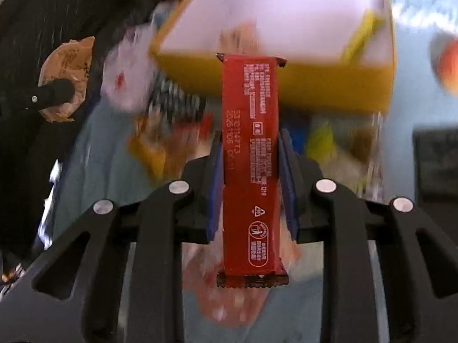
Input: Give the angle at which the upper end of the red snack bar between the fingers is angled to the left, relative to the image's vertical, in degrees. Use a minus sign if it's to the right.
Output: 0
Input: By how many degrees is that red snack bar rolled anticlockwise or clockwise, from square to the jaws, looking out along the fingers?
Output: 1 degree anticlockwise
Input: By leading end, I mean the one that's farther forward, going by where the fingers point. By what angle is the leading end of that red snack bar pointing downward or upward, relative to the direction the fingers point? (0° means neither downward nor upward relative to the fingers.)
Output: 56 degrees up
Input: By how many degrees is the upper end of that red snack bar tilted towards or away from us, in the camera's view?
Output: 3 degrees towards
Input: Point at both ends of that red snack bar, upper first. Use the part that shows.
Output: (x=250, y=55) and (x=252, y=287)
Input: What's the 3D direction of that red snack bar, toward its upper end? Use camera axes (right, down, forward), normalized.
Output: x=0.01, y=-1.00, z=-0.04
